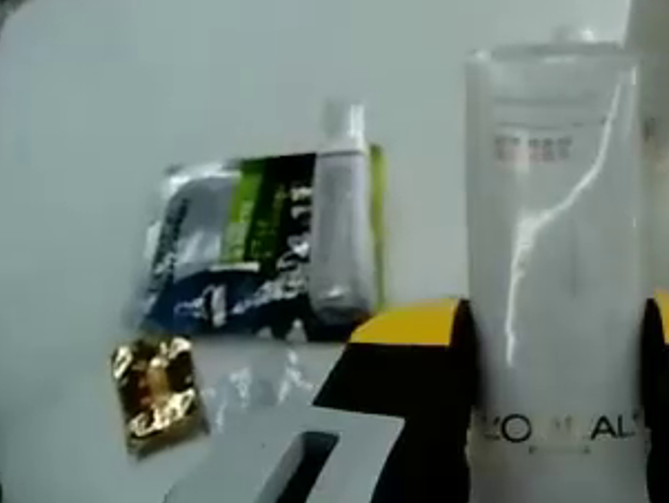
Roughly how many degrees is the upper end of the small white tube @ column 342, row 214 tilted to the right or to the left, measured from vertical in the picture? 1° right
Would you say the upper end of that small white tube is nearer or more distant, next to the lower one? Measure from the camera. more distant
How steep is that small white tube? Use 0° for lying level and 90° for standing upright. 2°
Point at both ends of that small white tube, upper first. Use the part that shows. column 348, row 103 and column 344, row 324
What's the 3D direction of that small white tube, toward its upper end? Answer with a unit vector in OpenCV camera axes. (0.03, -0.89, 0.45)
